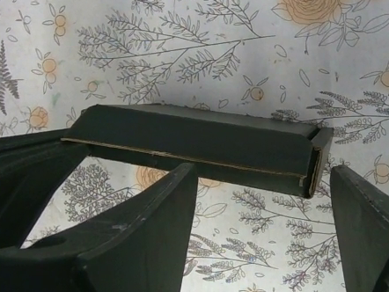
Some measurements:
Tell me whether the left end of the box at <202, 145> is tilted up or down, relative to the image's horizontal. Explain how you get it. Ends: left <65, 120>; right <327, 167>
Result: up
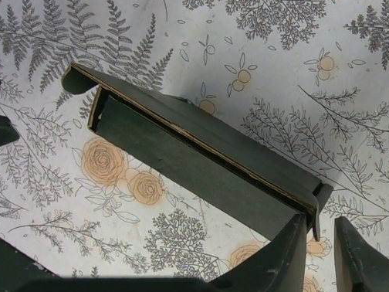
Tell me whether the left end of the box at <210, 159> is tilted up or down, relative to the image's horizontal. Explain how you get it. Ends: left <61, 78>; right <327, 221>
Result: up
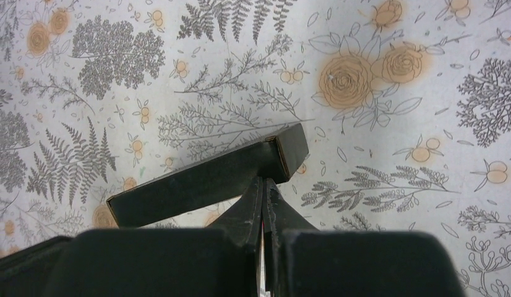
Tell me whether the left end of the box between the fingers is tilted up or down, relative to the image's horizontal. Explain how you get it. Ends: left <112, 218>; right <308, 142>
Result: down
